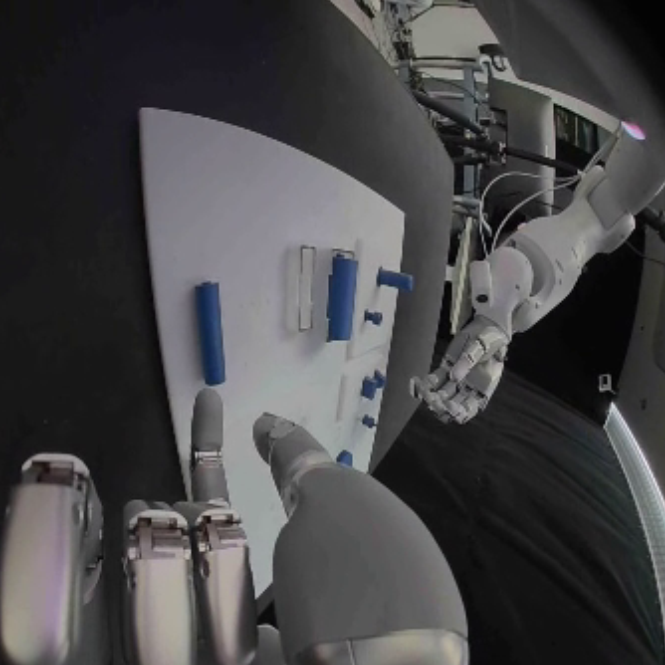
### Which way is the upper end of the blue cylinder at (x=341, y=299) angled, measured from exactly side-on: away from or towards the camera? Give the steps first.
Ends: upper (x=344, y=257); lower (x=337, y=340)
Axis, lower to upper (right, down, forward): (0.11, -0.96, -0.25)
Result: towards

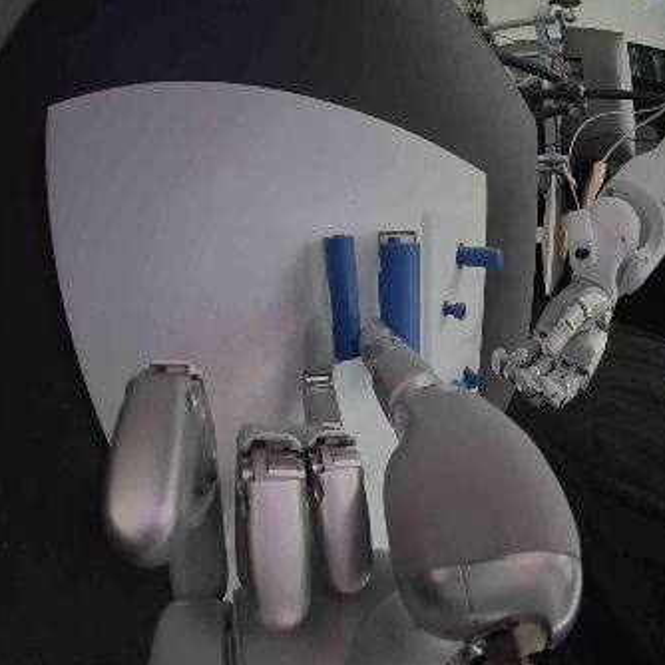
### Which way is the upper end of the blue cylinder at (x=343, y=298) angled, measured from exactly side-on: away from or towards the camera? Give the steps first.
Ends: upper (x=340, y=236); lower (x=347, y=360)
Axis, lower to upper (right, down, forward): (-0.10, -0.96, -0.25)
Result: towards

